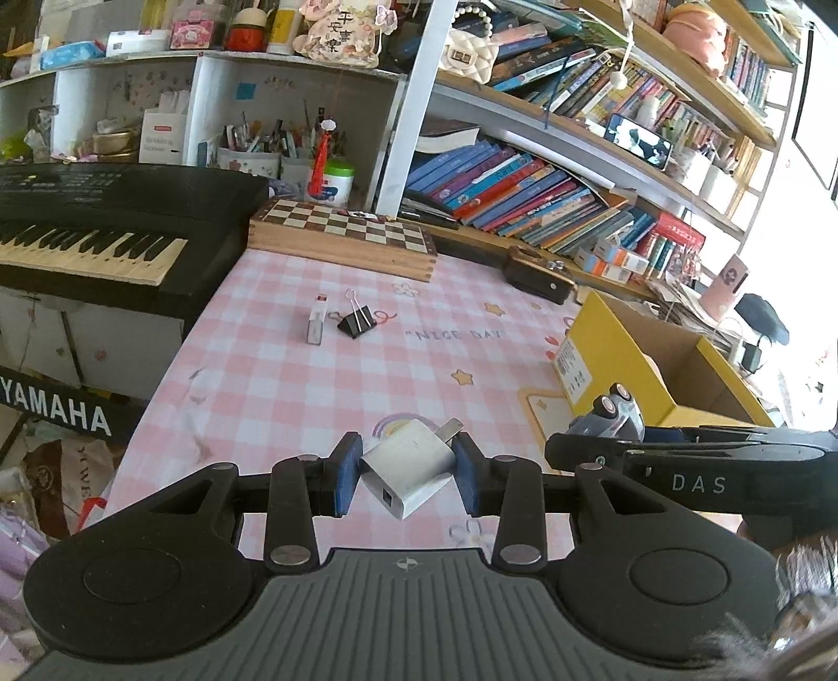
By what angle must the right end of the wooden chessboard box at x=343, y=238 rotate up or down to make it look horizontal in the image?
turn it 12° up
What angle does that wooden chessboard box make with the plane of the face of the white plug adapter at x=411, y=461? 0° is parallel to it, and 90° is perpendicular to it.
14°
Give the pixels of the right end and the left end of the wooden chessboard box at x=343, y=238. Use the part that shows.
x=436, y=260 and x=251, y=220
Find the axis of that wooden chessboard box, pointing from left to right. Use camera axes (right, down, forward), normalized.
(0.96, 0.21, 0.20)
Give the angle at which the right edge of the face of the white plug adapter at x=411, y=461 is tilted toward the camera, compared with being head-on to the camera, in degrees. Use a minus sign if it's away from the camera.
-2
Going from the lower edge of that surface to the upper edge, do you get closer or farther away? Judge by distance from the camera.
farther away
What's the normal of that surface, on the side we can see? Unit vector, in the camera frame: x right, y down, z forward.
(0.04, -0.74, -0.67)
